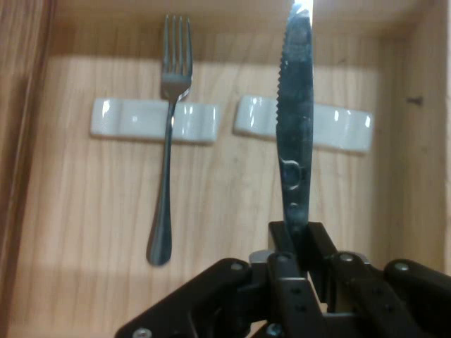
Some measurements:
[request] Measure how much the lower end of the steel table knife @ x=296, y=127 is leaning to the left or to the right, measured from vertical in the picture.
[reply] Left by 1 deg.
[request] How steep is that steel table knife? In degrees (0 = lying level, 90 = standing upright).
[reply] 13 deg.
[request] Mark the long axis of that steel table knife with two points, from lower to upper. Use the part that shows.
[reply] x=293, y=247 and x=299, y=0
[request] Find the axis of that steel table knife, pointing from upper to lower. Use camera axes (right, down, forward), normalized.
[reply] x=-0.01, y=1.00, z=0.07
